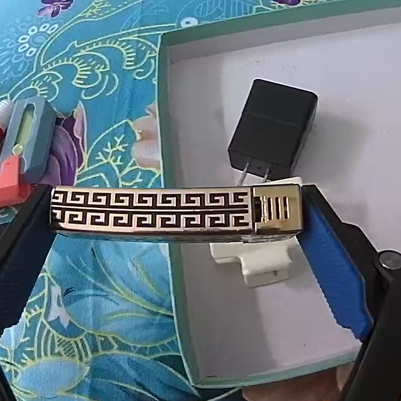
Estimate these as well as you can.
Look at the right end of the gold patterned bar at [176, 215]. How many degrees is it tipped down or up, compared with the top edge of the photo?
0 degrees.
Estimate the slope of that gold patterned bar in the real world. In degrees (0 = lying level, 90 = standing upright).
8 degrees.
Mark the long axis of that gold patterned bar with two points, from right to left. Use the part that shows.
[301, 211] and [50, 210]
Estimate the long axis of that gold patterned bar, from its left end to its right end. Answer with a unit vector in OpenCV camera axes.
[1.00, -0.01, 0.02]
